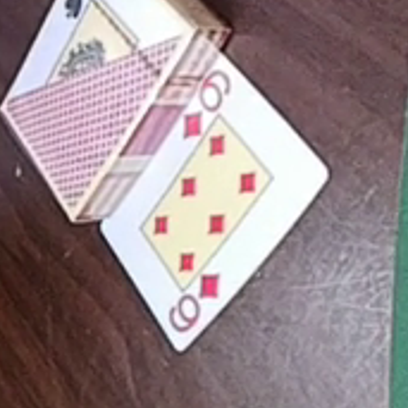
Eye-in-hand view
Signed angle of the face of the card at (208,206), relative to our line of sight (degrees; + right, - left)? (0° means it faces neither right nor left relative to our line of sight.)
-38
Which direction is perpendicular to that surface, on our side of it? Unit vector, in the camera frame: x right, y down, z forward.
(-0.62, 0.08, -0.78)
